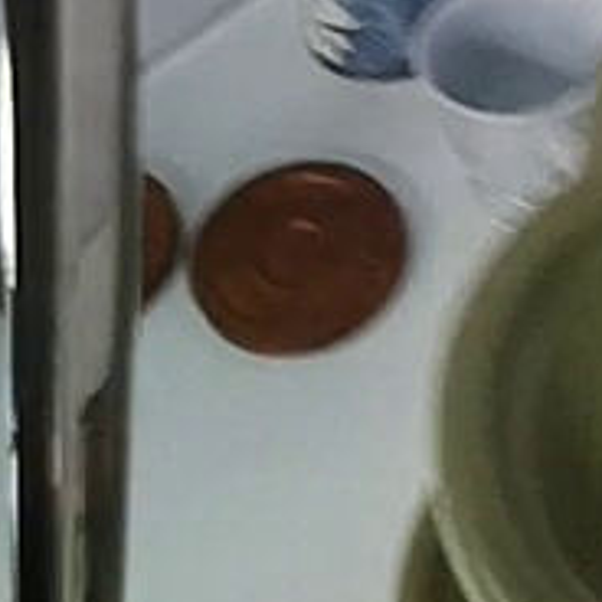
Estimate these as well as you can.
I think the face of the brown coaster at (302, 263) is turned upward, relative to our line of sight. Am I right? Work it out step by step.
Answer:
Normal (right, down, forward): x=-0.25, y=-0.53, z=-0.81
Result: yep
